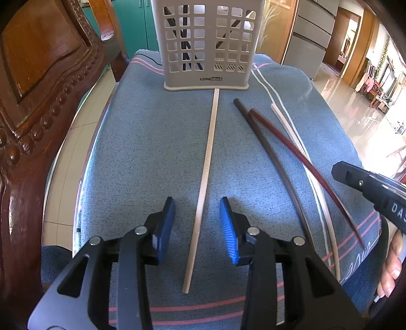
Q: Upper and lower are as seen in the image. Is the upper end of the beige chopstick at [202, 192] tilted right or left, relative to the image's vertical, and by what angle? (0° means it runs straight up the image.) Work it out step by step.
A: Ends: upper [217, 88]; lower [185, 293]
Result: Right by 9°.
